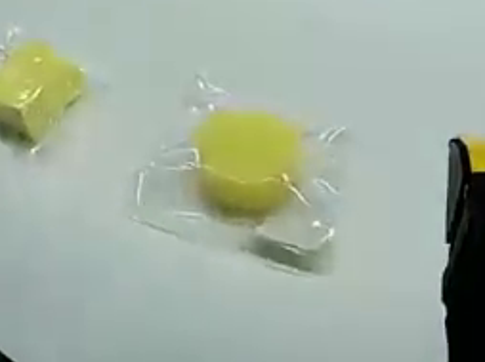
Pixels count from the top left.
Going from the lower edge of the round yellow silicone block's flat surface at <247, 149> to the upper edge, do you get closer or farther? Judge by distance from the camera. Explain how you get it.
Normal (right, down, forward): [0.03, -0.49, -0.87]
Result: Farther
